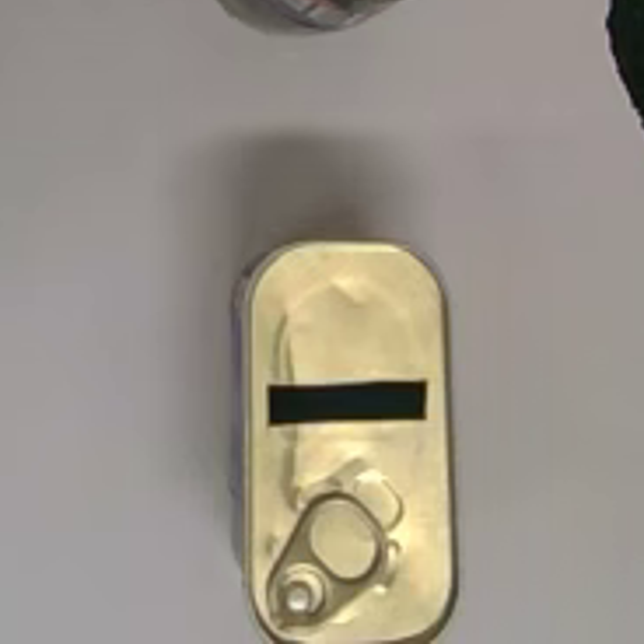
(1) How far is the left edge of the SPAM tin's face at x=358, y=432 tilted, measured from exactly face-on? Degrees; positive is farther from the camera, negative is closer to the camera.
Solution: -11
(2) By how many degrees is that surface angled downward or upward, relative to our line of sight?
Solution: 7° down.
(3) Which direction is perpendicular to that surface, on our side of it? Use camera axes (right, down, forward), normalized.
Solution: (0.16, 0.06, -0.99)
